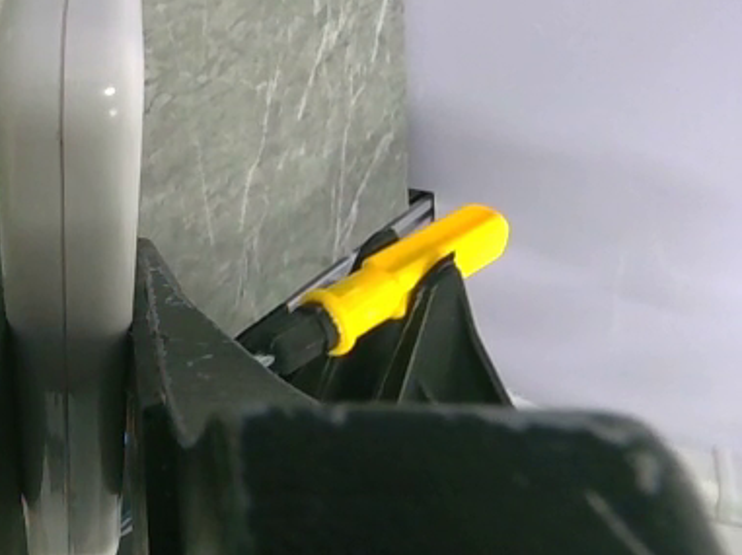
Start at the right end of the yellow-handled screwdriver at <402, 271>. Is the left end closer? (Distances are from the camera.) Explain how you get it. Ends: left <311, 328>; right <499, 211>
Axis, right to left (right, down, forward): (-0.64, 0.41, -0.65)
Result: yep
